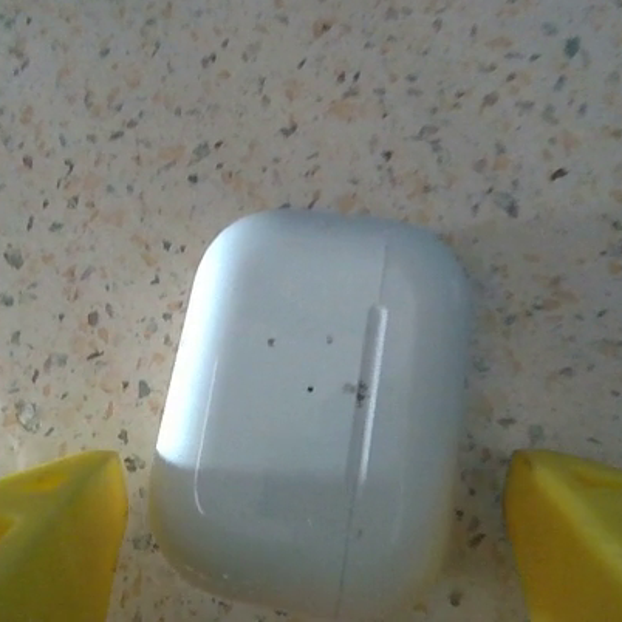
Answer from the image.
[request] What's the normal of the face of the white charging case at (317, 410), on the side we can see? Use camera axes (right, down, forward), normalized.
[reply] (-0.03, -0.23, -0.97)
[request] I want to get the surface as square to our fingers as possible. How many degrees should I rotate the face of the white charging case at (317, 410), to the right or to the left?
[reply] Turn it right by 2 deg
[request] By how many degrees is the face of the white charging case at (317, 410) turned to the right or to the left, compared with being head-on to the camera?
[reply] Left by 1 deg
